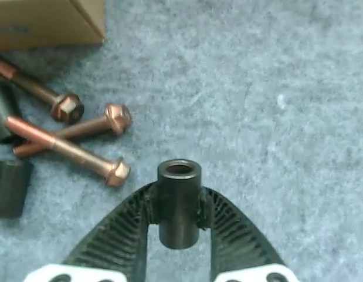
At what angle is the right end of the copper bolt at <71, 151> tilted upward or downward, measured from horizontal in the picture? 26 degrees down.
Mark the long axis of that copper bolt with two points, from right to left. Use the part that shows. <126, 178> and <6, 120>
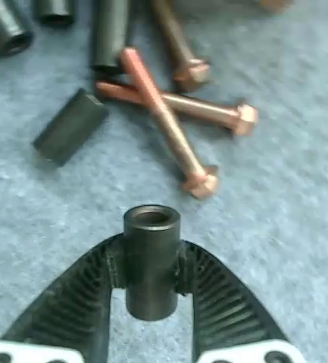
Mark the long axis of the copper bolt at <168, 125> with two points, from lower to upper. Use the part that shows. <209, 195> and <125, 48>
